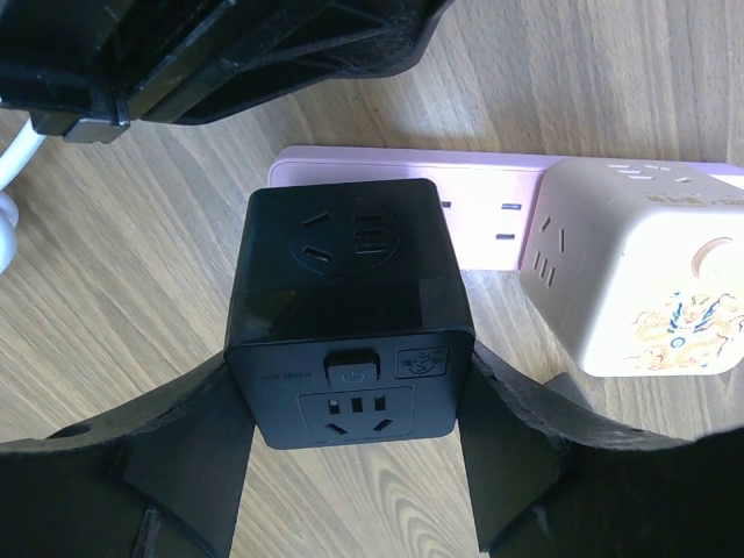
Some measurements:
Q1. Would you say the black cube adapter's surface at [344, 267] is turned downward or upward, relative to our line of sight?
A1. up

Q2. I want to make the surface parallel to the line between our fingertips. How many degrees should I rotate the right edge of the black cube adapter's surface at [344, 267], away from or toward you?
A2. turn it away from me by 1 deg

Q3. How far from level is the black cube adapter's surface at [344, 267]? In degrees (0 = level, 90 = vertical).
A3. 68 deg

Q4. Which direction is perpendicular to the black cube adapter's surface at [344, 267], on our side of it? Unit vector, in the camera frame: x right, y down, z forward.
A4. [-0.04, -0.65, -0.76]

